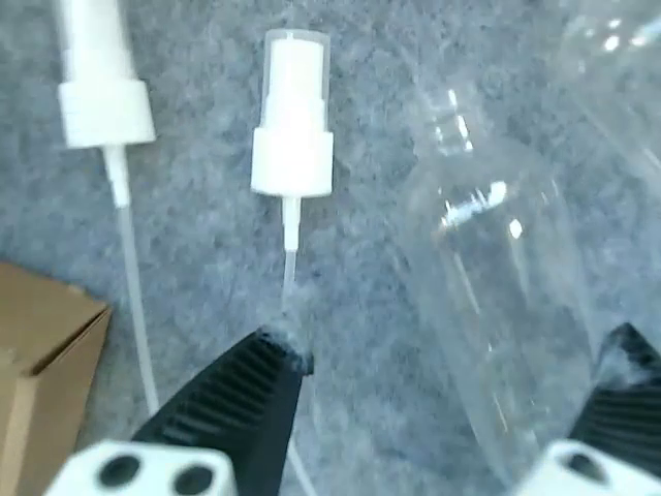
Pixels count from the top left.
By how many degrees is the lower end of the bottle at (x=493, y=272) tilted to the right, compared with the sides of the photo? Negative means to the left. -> 12
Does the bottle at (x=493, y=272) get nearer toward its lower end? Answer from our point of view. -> no
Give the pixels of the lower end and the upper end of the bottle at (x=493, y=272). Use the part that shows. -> (x=539, y=481) and (x=451, y=83)
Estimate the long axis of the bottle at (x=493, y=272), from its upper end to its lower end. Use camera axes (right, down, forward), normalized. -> x=0.29, y=0.92, z=0.25
